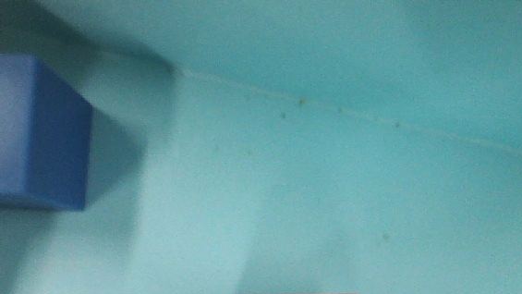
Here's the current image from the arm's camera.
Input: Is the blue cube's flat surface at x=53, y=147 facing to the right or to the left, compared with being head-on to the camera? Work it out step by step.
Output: Normal (right, down, forward): [1.00, 0.03, -0.05]
Result: Right
